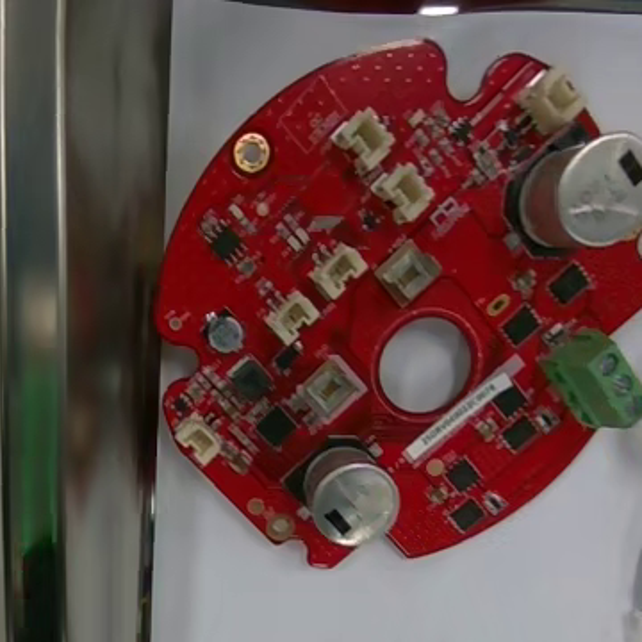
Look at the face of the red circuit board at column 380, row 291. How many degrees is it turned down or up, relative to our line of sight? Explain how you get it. Normal (right, down, forward): (0.17, 0.07, -0.98)
Result: down by 2 degrees
